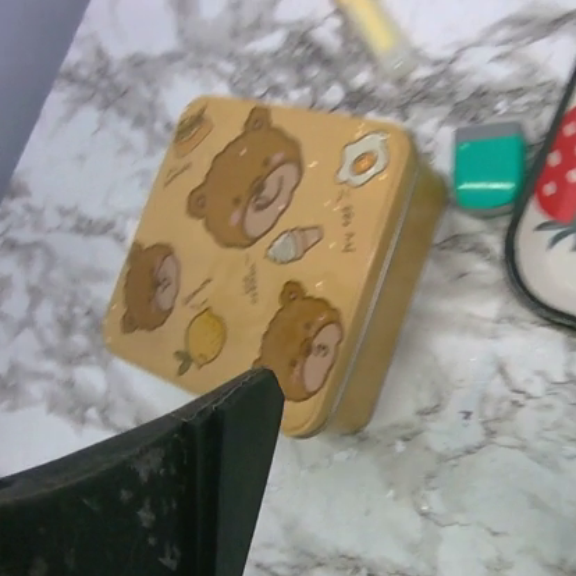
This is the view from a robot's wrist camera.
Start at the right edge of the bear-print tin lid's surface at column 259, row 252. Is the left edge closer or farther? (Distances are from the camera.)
farther
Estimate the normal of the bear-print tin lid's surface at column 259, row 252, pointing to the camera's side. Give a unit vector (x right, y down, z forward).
[-0.60, -0.21, -0.77]
